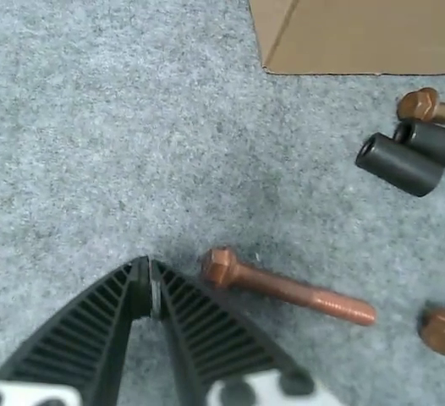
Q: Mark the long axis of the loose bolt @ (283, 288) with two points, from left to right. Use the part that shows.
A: (202, 264) and (376, 317)
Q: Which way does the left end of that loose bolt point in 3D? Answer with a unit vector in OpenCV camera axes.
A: [-0.93, -0.30, -0.21]
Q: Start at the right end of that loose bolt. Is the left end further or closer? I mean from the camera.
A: Closer.
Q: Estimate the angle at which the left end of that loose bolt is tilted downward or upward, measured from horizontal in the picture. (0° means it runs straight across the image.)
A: Upward by 17 degrees.
